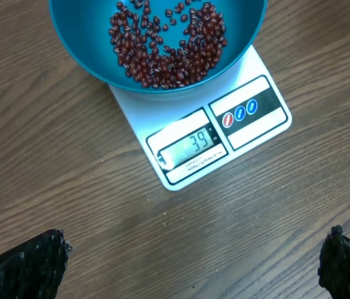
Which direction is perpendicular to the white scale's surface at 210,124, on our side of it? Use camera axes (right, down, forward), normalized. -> (-0.03, -0.03, -1.00)
